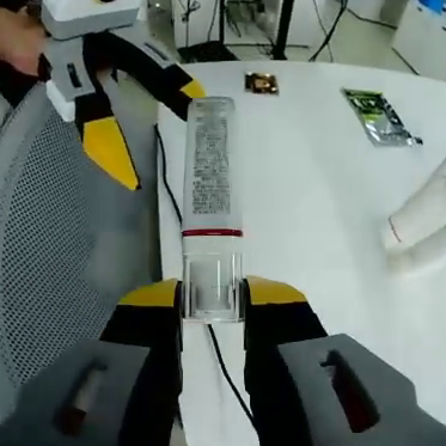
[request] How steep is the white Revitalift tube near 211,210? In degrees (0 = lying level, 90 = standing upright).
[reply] 8°
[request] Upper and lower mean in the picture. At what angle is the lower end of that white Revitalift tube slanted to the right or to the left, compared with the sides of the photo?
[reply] 1° right
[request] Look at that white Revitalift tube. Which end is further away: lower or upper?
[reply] Upper
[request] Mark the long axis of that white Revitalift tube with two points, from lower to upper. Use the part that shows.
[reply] 213,321 and 210,97
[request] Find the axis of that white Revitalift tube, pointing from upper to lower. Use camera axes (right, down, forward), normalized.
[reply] x=0.03, y=0.97, z=-0.24
